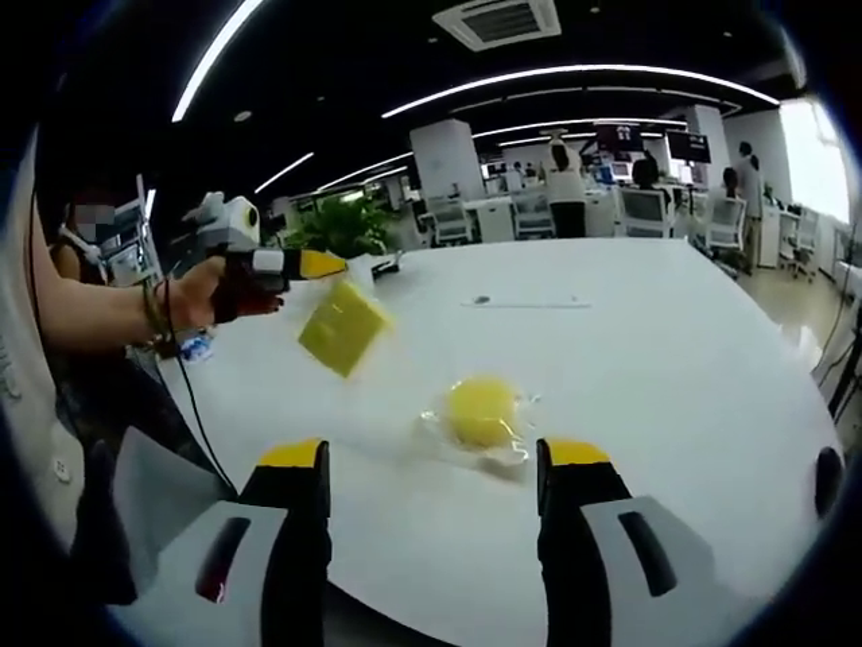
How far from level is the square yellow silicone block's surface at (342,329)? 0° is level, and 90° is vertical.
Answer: 67 deg
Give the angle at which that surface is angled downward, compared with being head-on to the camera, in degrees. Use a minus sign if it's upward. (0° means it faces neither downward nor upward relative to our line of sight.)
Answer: 5
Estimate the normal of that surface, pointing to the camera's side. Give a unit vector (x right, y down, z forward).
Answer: [-0.04, 0.07, -1.00]
